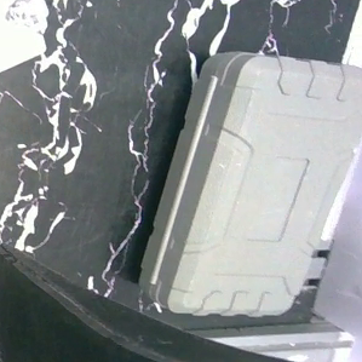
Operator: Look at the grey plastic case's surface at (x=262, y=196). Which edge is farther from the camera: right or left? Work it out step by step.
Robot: Normal (right, down, forward): [0.63, 0.29, -0.72]
Result: The right edge.
